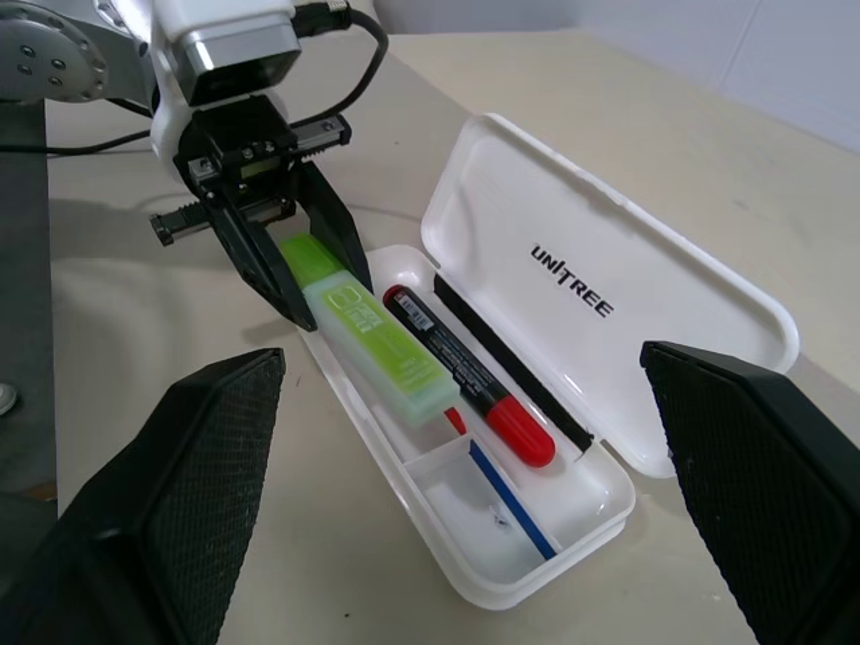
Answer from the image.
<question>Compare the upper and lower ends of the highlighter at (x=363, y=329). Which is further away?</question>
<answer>Upper</answer>
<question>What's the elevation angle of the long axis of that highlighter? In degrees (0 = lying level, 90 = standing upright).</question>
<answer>1 degree</answer>
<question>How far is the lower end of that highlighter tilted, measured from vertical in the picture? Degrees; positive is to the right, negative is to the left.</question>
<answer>40</answer>
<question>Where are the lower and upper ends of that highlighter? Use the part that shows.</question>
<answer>(x=437, y=418) and (x=287, y=238)</answer>
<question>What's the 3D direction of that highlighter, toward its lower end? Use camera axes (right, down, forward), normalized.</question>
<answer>(0.59, 0.61, -0.53)</answer>
